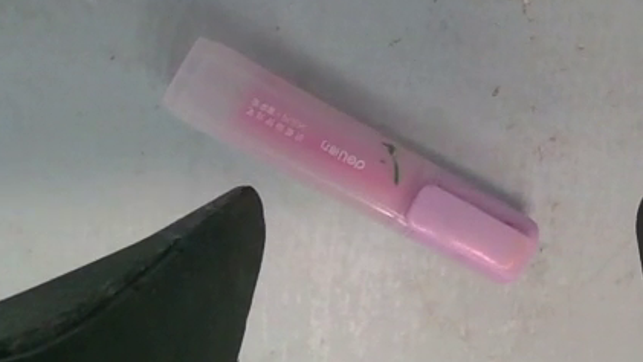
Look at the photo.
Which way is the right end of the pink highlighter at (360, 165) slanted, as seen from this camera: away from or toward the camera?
Away from the camera

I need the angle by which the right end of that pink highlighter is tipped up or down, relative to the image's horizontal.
28 degrees down

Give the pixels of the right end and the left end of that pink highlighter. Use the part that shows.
(532, 257) and (180, 67)

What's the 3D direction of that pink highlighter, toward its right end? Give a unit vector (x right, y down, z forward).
x=0.87, y=0.47, z=0.13

